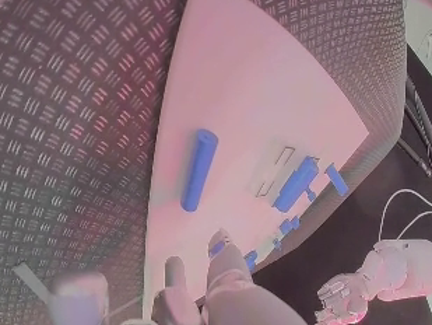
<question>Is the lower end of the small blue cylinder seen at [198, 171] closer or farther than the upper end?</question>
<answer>Farther.</answer>
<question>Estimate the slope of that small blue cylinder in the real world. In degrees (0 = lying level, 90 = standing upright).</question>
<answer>0 degrees.</answer>
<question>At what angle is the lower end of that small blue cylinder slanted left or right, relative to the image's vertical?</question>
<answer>15 degrees left.</answer>
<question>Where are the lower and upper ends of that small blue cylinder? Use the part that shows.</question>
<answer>[187, 211] and [209, 131]</answer>
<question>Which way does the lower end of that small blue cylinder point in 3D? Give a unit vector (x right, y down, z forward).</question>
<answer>x=-0.33, y=0.80, z=0.50</answer>
